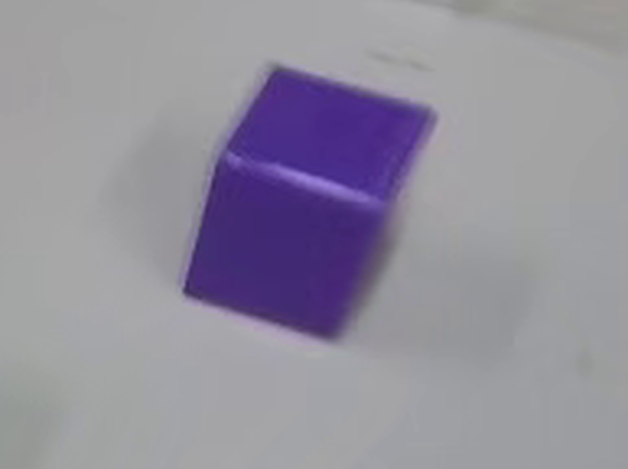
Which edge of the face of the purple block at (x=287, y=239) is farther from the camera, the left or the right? left
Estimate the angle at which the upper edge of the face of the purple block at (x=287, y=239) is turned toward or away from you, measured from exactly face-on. 27° toward
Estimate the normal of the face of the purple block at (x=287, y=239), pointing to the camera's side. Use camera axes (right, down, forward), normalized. [-0.22, 0.44, -0.87]
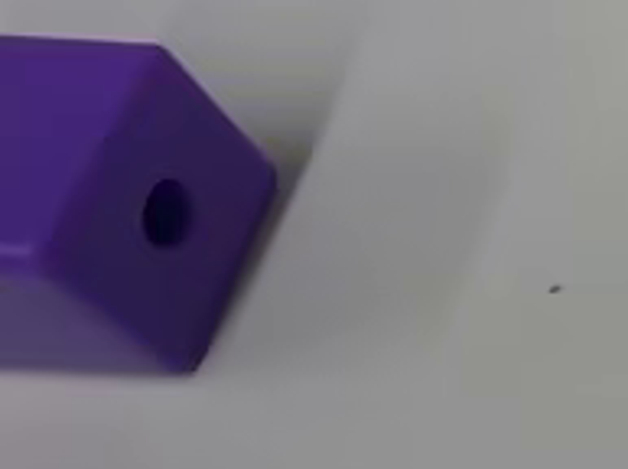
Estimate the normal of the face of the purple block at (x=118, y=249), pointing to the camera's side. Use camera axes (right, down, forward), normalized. [0.80, 0.10, -0.60]
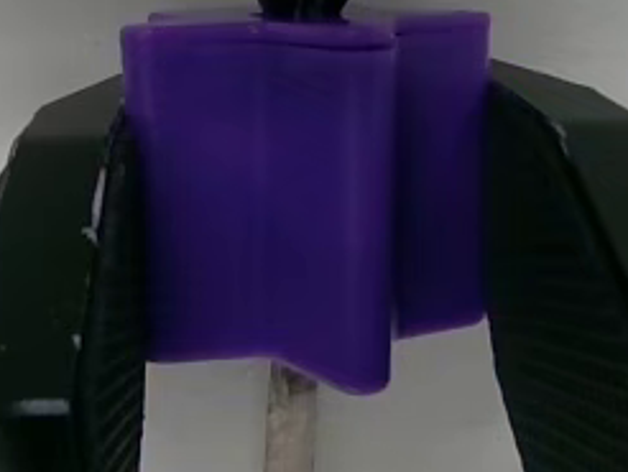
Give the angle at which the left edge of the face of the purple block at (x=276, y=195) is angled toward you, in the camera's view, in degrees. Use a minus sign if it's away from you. -7
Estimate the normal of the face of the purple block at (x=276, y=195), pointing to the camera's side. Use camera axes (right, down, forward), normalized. [-0.09, 0.31, -0.95]
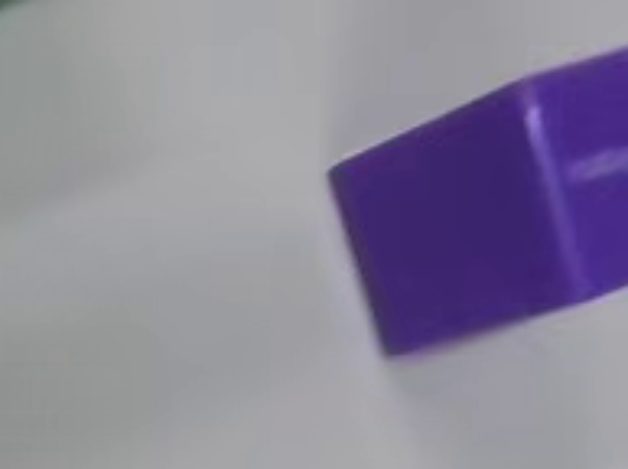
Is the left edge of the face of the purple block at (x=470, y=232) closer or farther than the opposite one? farther
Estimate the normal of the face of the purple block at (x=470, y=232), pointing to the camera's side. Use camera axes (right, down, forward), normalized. [-0.44, 0.11, -0.89]
